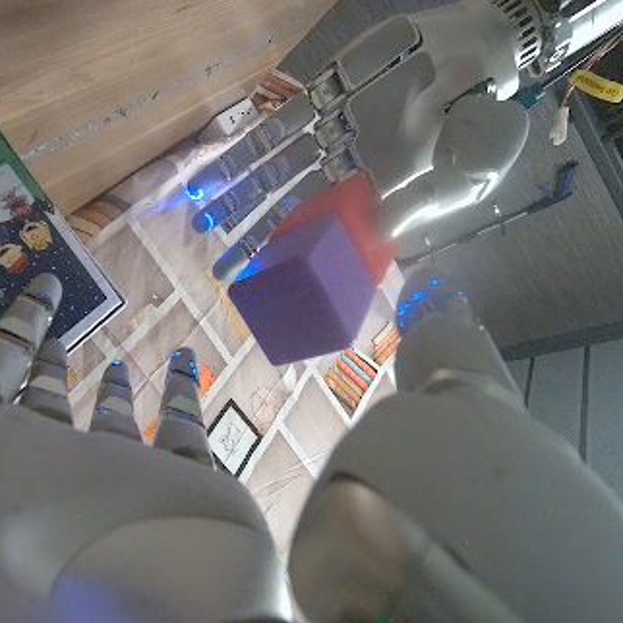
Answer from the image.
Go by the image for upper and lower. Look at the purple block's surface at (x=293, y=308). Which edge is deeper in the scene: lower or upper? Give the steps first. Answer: Normal (right, down, forward): [-0.26, 0.46, -0.85]
Result: Lower.
